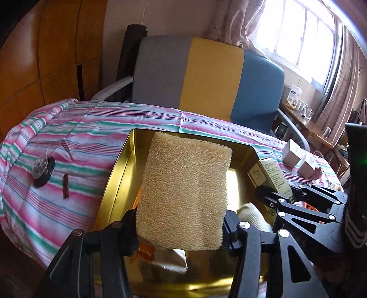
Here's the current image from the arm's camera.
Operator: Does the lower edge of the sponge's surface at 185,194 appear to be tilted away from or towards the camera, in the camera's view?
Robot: Towards the camera.
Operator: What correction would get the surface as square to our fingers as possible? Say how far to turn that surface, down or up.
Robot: Turn it 41 deg down.
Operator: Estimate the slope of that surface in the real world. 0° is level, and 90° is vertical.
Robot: 19 deg.
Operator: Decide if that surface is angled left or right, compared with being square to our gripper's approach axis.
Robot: Right.
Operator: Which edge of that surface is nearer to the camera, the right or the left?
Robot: The left edge.
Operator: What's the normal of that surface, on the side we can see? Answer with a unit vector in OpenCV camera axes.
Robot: [0.15, -0.50, -0.85]
